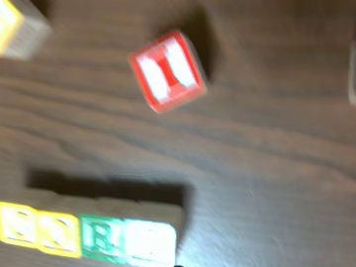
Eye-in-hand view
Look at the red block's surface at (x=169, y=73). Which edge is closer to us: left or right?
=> the right edge
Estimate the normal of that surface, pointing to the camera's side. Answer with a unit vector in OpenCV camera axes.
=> [-0.19, 0.14, -0.97]
